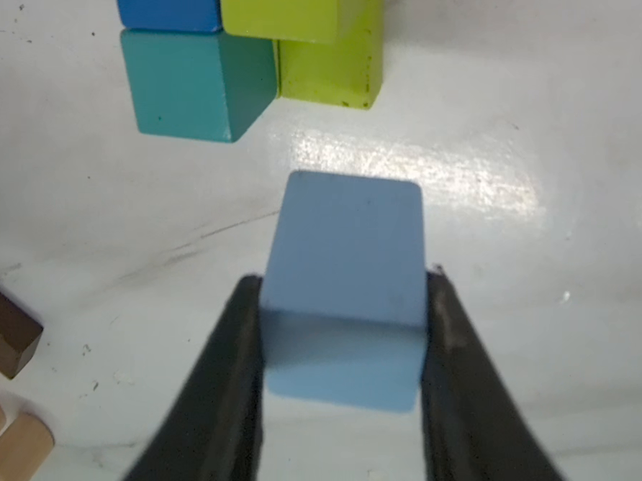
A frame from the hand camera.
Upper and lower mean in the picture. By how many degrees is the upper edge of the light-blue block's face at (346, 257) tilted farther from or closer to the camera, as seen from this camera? 35° farther from the camera
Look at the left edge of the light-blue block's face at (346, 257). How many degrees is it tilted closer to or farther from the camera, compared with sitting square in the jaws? 1° closer to the camera
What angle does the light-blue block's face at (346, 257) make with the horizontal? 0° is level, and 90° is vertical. 79°
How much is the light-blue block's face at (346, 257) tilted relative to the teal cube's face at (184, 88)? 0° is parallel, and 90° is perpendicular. 79°
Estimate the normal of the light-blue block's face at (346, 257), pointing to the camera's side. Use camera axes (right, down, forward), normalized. [0.00, -0.59, -0.80]
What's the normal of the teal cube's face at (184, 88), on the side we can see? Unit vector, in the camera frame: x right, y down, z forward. [-0.31, 0.64, -0.71]
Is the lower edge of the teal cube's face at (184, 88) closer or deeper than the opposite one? deeper
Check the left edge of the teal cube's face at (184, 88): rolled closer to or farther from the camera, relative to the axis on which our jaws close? farther from the camera
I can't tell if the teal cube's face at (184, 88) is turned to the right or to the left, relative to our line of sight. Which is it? to the left
